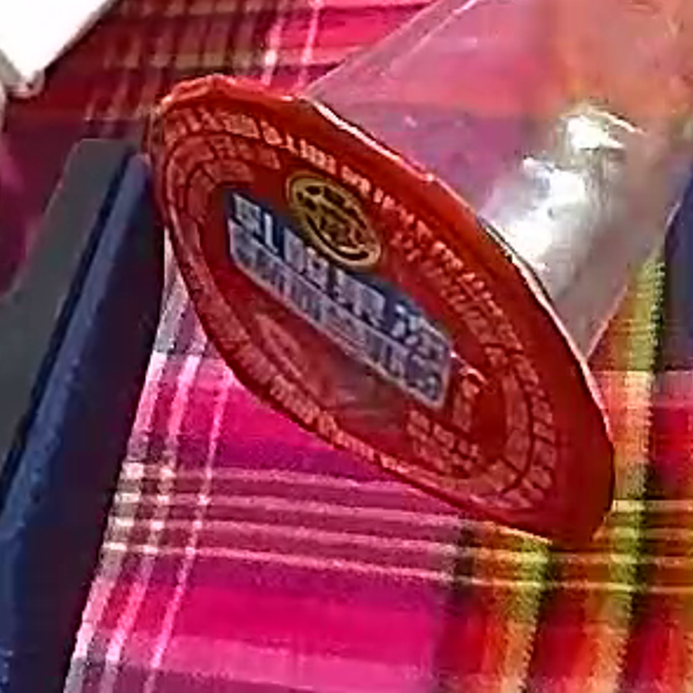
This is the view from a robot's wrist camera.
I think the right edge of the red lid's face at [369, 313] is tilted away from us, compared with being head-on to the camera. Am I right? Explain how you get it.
Normal (right, down, forward): x=-0.60, y=0.60, z=-0.52
Result: No
